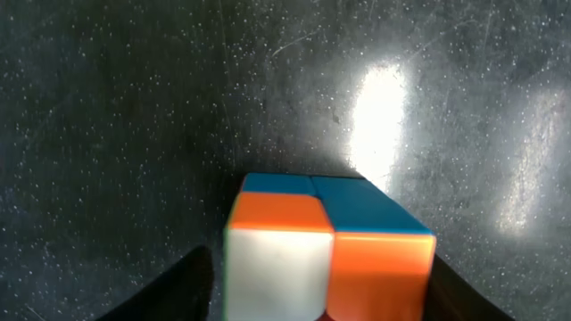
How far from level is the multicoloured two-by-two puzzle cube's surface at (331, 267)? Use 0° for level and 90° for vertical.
4 degrees

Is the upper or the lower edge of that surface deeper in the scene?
Lower

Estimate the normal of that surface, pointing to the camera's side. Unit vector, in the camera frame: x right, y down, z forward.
(0.01, 0.13, -0.99)

